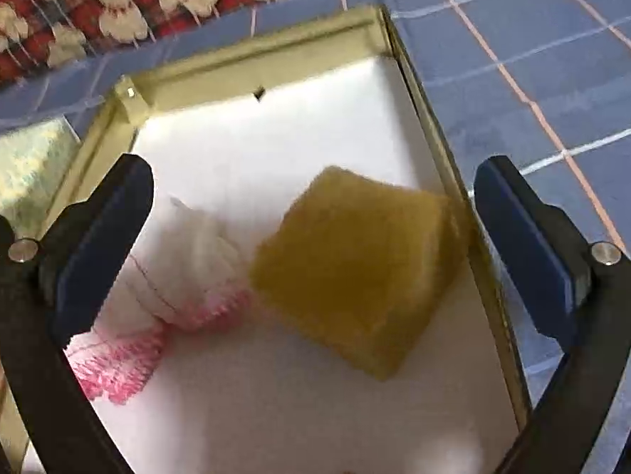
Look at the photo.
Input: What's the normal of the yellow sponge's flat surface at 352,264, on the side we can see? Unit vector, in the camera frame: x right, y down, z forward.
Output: [-0.31, -0.51, -0.80]
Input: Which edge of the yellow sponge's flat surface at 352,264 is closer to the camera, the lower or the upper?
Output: lower
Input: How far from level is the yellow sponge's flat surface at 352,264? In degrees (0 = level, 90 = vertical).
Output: 2°
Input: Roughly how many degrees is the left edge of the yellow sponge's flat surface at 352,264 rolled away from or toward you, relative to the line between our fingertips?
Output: 19° away
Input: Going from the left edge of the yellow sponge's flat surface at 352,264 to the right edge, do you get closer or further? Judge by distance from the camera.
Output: closer
